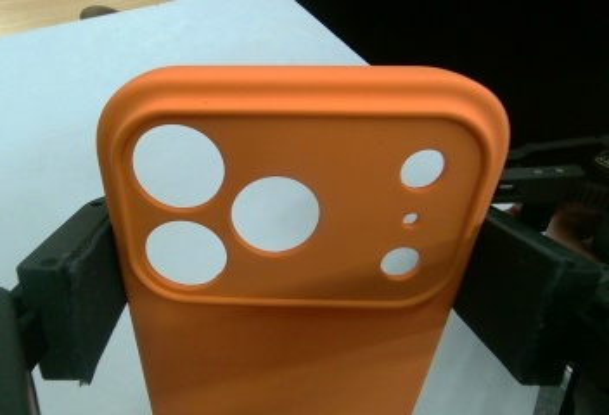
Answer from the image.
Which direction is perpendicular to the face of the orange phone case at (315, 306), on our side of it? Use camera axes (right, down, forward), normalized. x=0.12, y=0.44, z=-0.89
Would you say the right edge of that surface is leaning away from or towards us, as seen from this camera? away
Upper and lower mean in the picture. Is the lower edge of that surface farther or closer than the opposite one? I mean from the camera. farther
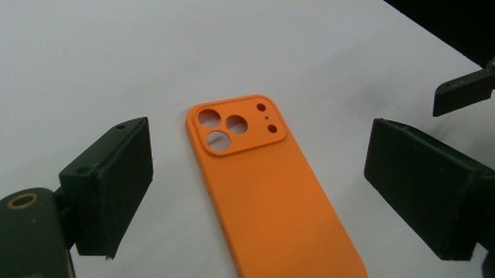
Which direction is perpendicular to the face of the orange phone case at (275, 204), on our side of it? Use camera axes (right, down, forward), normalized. x=0.27, y=-0.48, z=-0.83
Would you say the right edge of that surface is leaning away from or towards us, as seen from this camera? away
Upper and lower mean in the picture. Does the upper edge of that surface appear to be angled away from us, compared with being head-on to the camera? yes
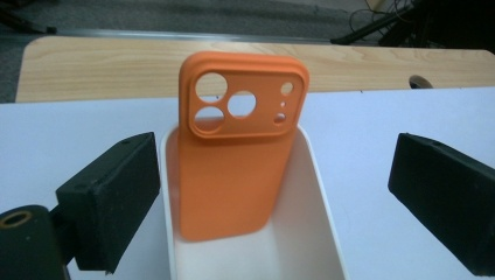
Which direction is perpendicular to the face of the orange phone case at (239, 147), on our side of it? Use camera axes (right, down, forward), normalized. x=0.26, y=0.59, z=-0.76
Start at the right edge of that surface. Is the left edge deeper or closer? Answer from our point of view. closer
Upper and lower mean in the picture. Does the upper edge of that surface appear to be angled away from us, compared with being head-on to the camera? no
